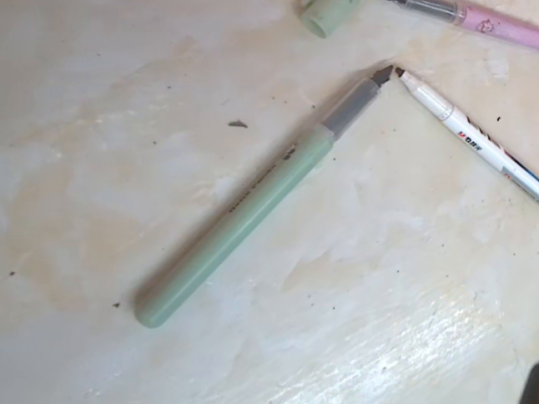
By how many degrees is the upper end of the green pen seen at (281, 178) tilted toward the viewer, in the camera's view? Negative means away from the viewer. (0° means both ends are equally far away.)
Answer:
-7
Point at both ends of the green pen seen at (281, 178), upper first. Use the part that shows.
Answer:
(392, 65) and (140, 322)
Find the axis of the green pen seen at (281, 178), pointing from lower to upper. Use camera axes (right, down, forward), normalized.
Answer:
(0.67, -0.73, 0.08)
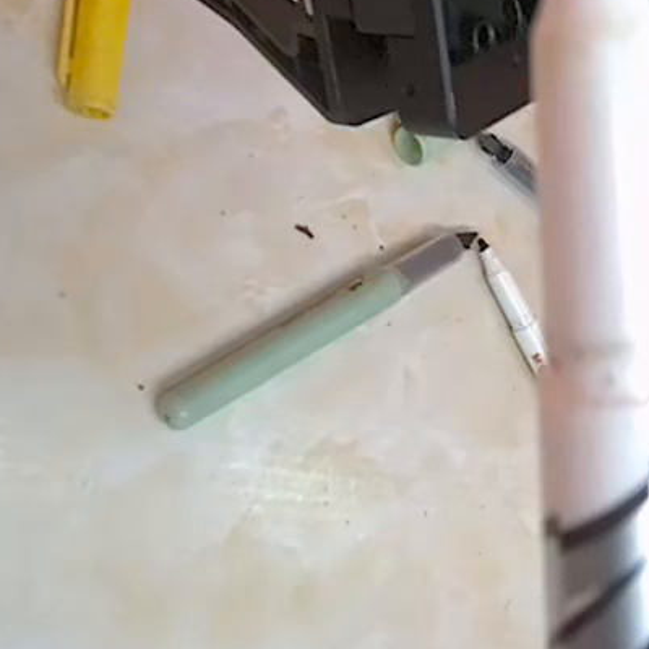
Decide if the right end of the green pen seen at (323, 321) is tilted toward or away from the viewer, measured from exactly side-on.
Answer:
Away
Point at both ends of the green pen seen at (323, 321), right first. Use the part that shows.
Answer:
(474, 231) and (160, 417)
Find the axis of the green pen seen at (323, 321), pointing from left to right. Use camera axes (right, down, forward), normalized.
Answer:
(0.75, -0.43, 0.50)
